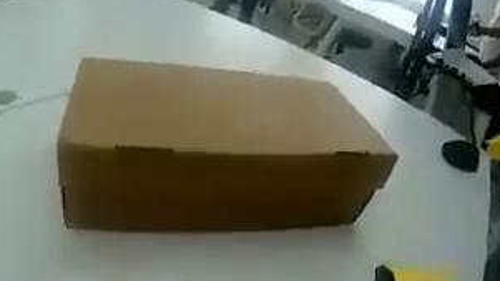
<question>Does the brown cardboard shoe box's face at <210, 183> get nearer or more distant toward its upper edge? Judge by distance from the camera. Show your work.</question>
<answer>Normal (right, down, forward): [0.28, 0.60, -0.75]
Result: Nearer</answer>
